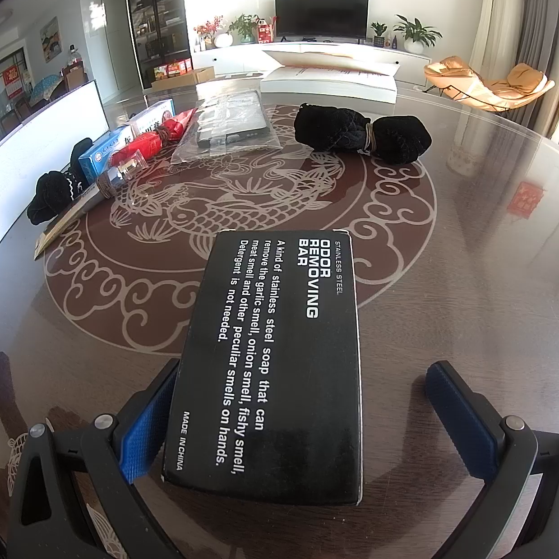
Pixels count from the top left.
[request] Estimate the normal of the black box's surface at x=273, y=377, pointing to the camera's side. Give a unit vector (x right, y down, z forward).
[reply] (-0.06, -0.61, -0.79)
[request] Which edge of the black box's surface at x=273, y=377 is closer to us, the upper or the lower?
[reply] Lower
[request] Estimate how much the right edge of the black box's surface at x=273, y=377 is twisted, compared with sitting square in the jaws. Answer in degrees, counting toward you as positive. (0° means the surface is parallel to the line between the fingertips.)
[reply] -1
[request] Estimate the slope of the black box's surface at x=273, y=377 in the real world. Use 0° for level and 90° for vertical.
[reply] 1 degree
